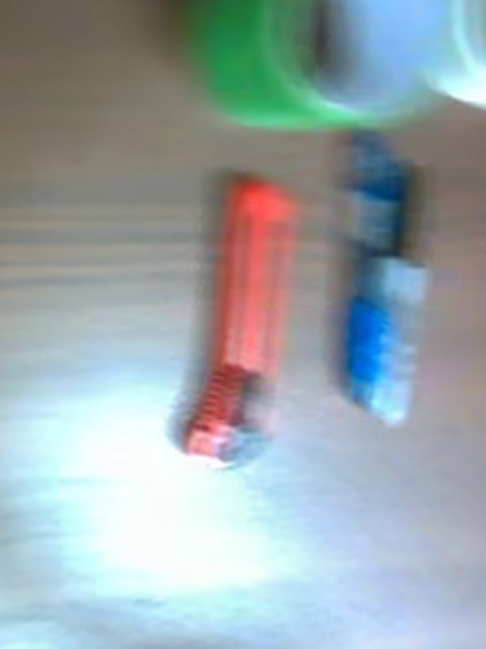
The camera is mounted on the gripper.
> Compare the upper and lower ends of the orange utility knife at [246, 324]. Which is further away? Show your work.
Ends: lower [224, 467]; upper [267, 180]
Axis, upper to lower (right, down, forward): (-0.14, 0.98, 0.15)
Result: Lower
